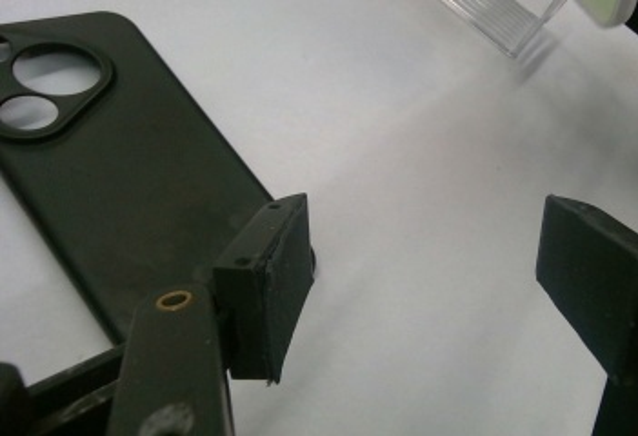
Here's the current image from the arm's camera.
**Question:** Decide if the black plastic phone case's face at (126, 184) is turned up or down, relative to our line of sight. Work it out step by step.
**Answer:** Normal (right, down, forward): x=0.22, y=-0.45, z=-0.86
Result: Up.

